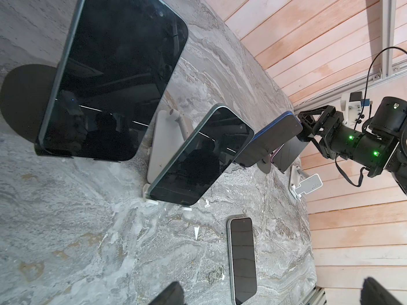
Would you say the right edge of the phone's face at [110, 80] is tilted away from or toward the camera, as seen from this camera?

Away

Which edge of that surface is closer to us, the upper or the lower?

Upper

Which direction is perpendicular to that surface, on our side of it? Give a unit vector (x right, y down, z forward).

x=0.50, y=0.58, z=-0.65

